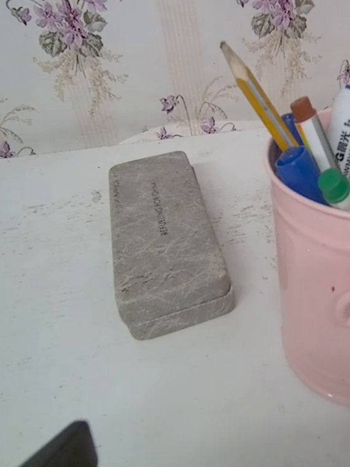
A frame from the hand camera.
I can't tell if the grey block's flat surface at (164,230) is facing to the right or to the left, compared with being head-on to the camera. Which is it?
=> left
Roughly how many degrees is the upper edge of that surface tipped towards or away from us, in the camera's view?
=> 53 degrees away
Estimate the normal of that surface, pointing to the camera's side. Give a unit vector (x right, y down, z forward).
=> x=-0.18, y=-0.77, z=-0.61
